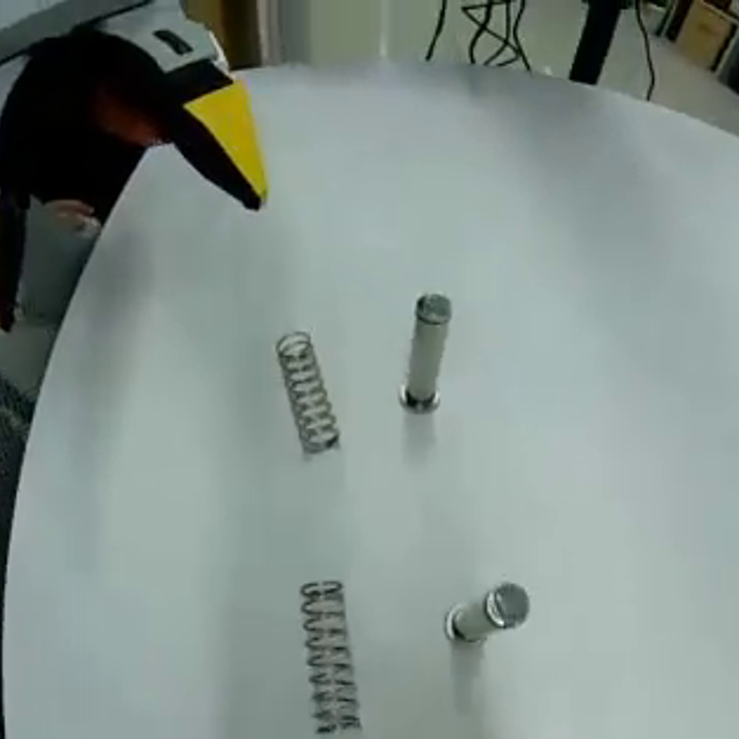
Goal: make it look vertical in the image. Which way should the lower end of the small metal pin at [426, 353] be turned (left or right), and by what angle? turn it 9 degrees right
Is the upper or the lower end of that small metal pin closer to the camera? the upper end
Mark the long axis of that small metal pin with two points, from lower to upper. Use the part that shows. [417, 412] and [436, 294]
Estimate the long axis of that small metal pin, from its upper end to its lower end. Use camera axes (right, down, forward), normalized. x=0.01, y=0.55, z=0.84
